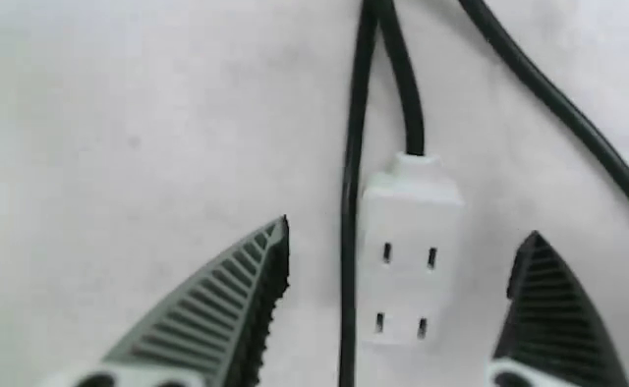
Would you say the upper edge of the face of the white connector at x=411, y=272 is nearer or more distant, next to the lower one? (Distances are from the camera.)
Nearer.

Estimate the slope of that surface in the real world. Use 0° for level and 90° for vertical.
4°.

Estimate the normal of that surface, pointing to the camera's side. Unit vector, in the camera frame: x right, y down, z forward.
(-0.11, 0.42, -0.90)

